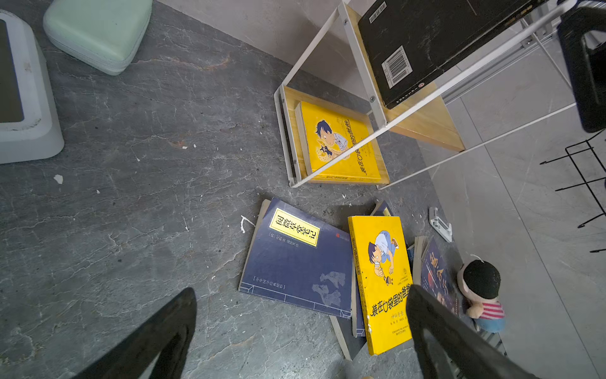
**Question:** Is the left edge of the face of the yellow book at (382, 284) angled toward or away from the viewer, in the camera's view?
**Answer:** Toward.

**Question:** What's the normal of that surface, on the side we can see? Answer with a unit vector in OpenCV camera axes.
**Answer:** x=0.52, y=-0.29, z=-0.80

